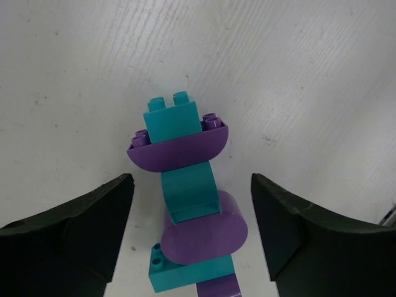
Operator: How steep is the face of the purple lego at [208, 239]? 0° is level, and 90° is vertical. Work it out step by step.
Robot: Normal (right, down, forward): [0.08, 0.32, -0.94]
Up: [0.10, 0.32, -0.94]
Result: 1 degree
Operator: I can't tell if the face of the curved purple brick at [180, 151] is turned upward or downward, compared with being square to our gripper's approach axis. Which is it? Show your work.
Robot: Normal (right, down, forward): [0.09, 0.35, -0.93]
Fingers: [0.00, -0.77, 0.64]
Result: Upward
